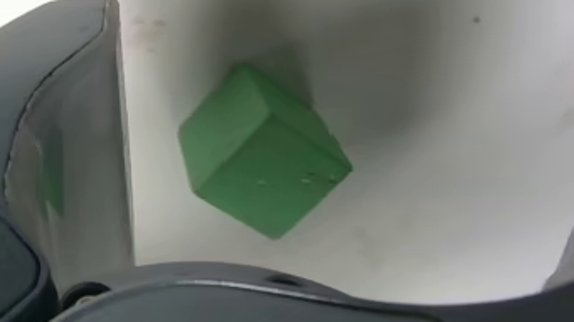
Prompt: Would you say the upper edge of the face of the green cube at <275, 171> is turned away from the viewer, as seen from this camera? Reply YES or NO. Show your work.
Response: Normal (right, down, forward): [0.28, 0.55, -0.79]
Result: NO

